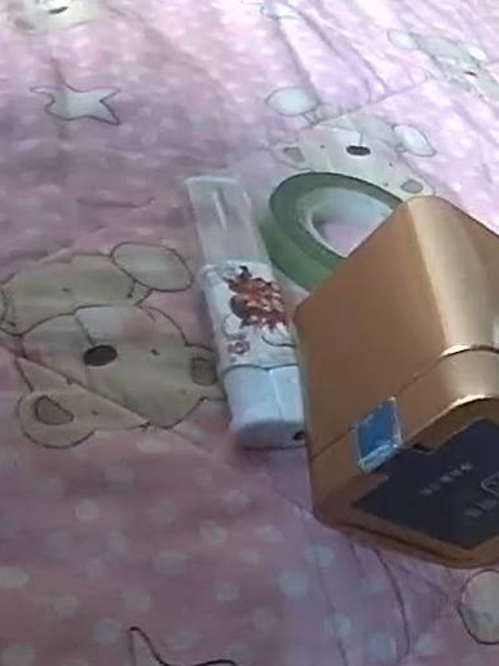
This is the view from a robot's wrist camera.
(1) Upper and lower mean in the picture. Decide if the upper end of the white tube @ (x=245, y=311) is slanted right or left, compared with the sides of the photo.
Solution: Left.
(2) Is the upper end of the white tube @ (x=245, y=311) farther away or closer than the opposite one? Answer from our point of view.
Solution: Farther away.
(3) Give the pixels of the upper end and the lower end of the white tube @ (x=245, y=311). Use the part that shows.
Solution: (x=213, y=174) and (x=275, y=449)
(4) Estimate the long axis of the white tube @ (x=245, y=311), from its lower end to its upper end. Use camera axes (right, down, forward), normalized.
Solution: (-0.15, -0.69, 0.71)
